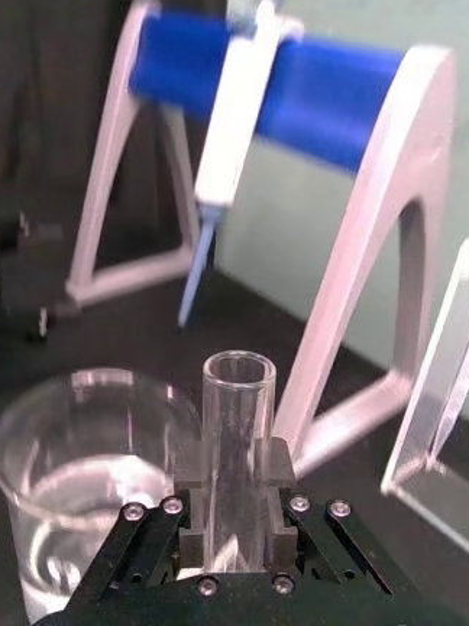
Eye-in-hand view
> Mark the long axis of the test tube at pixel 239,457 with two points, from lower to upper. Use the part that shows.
233,573 and 245,352
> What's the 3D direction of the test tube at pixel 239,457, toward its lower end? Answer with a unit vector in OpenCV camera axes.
x=-0.05, y=0.97, z=0.24
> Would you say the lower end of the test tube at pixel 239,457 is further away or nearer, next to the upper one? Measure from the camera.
further away
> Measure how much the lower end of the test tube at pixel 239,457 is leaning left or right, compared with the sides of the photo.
left by 3 degrees
